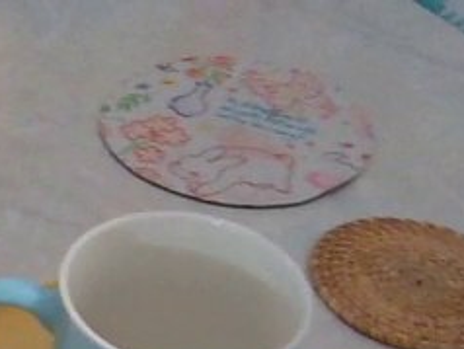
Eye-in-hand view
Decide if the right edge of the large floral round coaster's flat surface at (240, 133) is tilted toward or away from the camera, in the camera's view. Away.
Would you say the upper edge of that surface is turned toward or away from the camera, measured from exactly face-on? Away.
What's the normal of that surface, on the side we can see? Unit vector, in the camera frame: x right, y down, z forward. x=0.22, y=-0.83, z=-0.51
